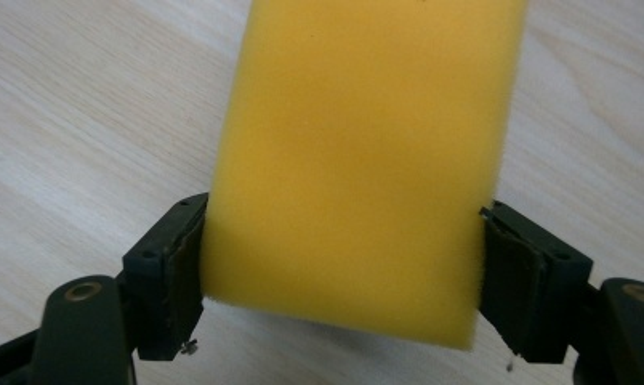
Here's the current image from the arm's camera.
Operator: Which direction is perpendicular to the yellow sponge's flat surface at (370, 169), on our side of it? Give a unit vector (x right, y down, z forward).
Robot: (0.04, -0.08, -1.00)
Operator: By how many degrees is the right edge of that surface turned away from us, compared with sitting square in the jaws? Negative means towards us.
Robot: -1
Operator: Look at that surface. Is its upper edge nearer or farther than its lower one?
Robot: Farther
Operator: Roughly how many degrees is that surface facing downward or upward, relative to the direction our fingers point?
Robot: Upward by 23°
